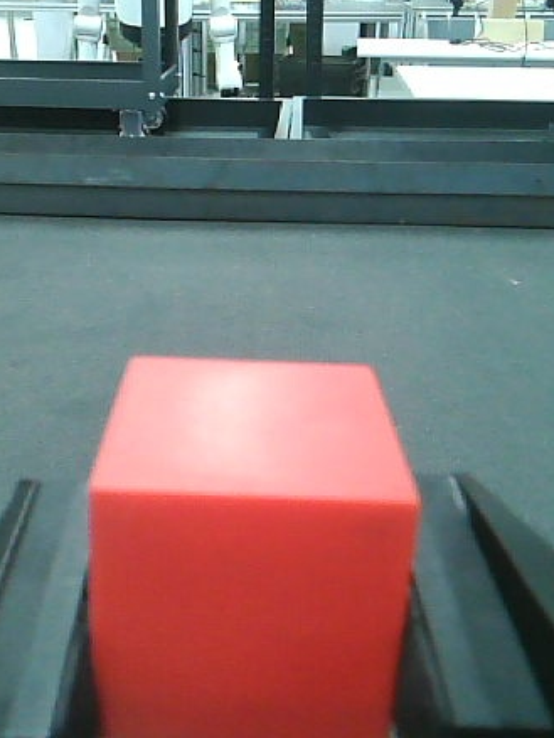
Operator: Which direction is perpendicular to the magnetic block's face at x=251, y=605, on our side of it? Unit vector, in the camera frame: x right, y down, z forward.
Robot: x=0.06, y=0.46, z=-0.88
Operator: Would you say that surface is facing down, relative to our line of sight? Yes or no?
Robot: yes
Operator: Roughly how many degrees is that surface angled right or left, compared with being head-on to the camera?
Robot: right by 2 degrees
